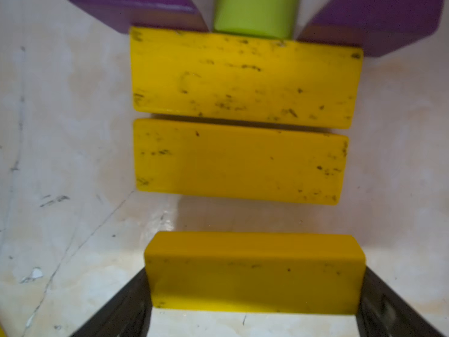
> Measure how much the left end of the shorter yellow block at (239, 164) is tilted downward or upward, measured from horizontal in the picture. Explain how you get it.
Ends: left (131, 157); right (345, 172)
Result: Up by 4 deg.
